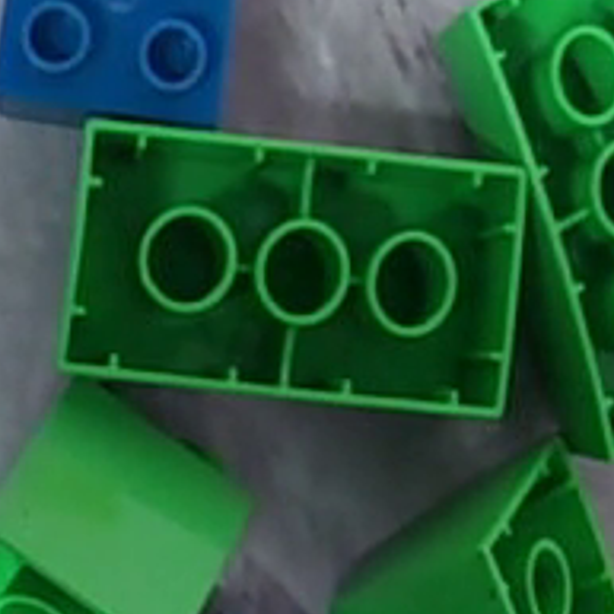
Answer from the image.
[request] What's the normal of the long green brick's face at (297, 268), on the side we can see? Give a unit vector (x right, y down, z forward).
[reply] (0.21, -0.05, -0.98)
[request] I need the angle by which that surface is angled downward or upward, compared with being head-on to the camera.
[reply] 4° upward.
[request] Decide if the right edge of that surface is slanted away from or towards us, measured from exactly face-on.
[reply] Away from us.
